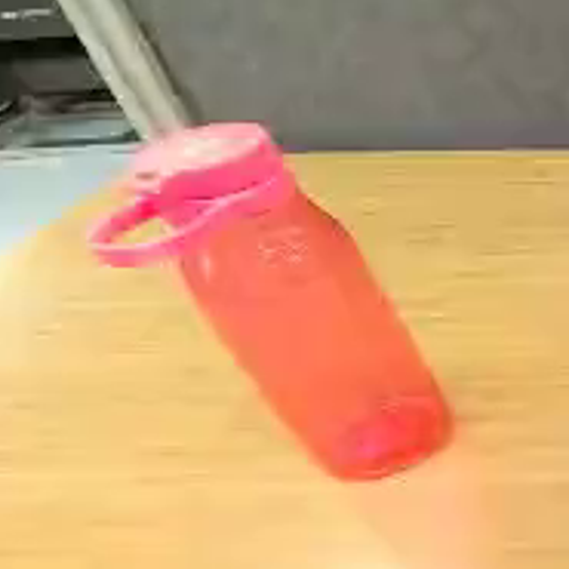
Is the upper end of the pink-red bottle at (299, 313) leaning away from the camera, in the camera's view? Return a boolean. False
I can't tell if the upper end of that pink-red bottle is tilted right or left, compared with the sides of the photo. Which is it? Left
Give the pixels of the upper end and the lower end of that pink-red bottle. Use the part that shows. (176, 133) and (408, 465)
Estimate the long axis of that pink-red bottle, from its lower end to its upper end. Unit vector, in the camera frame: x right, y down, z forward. x=-0.42, y=-0.82, z=-0.40
